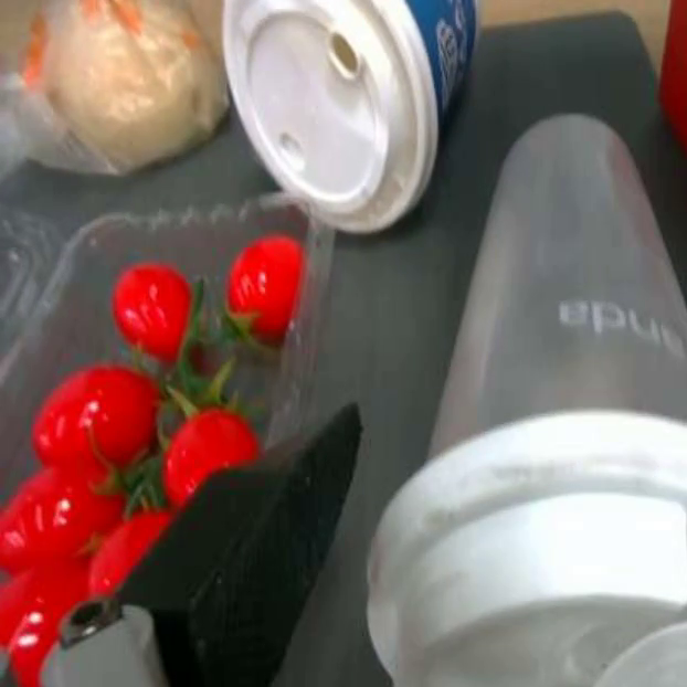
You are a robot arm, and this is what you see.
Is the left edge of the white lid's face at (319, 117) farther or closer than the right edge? Farther
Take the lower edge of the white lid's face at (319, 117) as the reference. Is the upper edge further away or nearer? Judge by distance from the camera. Nearer
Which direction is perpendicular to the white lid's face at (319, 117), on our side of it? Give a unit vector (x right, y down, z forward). (-0.45, 0.57, -0.69)
